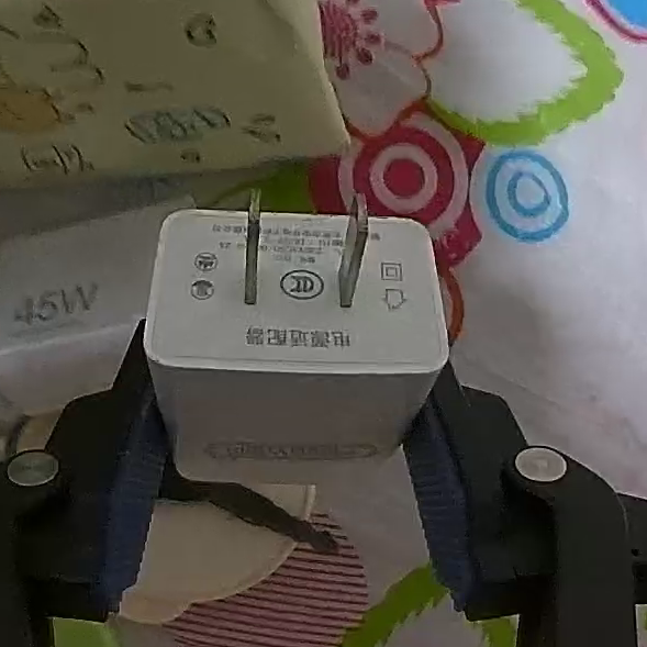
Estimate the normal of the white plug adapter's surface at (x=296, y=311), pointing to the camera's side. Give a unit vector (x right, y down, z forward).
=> (0.08, -0.44, -0.89)
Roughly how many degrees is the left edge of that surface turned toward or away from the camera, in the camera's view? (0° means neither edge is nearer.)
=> 3° toward.
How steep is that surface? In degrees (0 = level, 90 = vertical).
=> 22°.
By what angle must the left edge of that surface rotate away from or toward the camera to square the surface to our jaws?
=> Turn it 2° away from the camera.
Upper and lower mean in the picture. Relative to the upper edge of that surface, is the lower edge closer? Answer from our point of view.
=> Yes.
